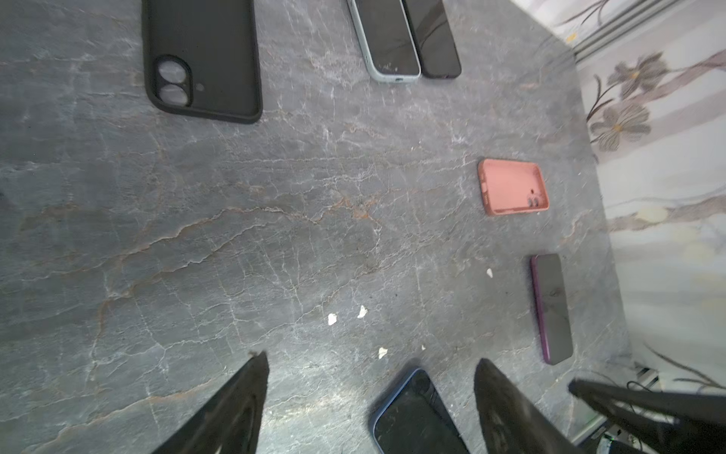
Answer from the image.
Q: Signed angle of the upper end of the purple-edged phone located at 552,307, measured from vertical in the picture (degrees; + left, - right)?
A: 9
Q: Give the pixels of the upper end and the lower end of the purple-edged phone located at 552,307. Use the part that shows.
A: 543,253 and 561,366
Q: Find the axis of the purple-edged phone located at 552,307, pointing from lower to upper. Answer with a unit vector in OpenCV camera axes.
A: x=-0.09, y=-0.99, z=0.11
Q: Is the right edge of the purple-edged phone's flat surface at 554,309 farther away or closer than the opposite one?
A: Farther away
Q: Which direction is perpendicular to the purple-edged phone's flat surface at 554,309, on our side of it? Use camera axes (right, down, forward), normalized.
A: x=0.46, y=-0.14, z=-0.88
